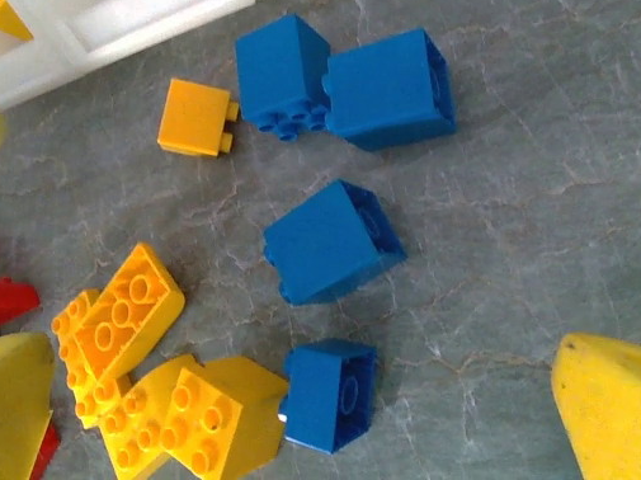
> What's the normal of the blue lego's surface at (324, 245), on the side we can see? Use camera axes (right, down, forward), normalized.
[-0.47, -0.07, -0.88]
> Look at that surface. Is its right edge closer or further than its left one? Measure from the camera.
Closer
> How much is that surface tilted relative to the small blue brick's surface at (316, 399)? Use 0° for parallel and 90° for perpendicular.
1 deg
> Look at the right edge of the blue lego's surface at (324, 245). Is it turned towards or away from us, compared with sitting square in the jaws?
Towards
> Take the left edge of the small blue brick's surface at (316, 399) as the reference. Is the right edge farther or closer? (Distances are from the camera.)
Closer
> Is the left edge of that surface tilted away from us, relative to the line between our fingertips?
Yes
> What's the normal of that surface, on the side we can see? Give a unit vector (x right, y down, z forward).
[-0.47, -0.08, -0.88]
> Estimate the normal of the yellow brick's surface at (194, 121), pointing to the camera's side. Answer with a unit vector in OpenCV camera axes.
[0.23, 0.07, -0.97]
